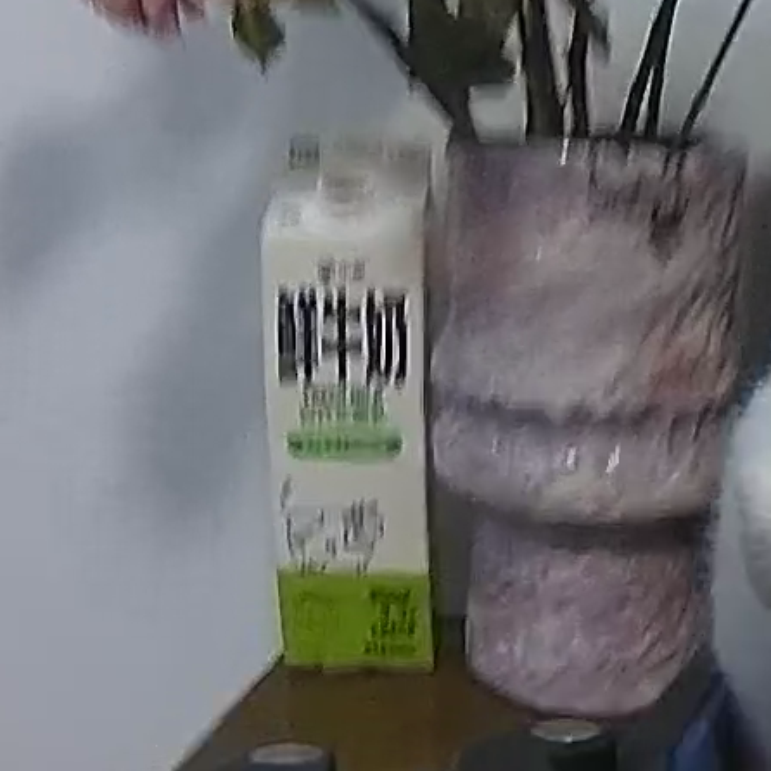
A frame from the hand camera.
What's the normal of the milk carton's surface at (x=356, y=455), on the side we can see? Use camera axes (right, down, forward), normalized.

[-0.13, 0.23, -0.96]

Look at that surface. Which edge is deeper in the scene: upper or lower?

Lower

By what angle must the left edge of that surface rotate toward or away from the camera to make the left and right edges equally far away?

Turn it toward the camera by 9 deg

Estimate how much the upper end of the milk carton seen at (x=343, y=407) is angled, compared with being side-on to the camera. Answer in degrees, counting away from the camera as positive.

-14

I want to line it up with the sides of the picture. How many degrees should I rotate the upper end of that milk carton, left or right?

Turn it right by 1 deg

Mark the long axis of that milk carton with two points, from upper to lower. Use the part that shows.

(x=344, y=143) and (x=358, y=669)

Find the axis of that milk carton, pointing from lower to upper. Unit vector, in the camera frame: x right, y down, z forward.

[-0.01, -0.98, -0.21]

